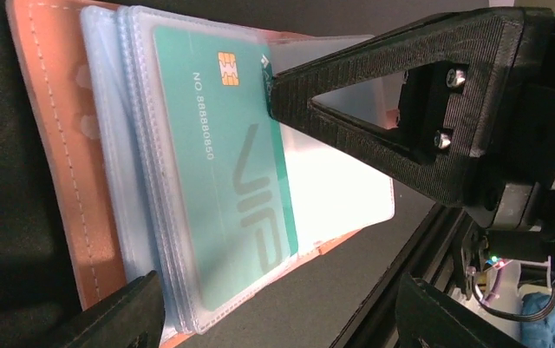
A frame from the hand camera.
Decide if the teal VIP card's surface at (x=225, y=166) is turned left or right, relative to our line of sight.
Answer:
Right.
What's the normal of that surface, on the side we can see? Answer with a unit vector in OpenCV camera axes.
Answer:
(0.78, -0.04, -0.63)
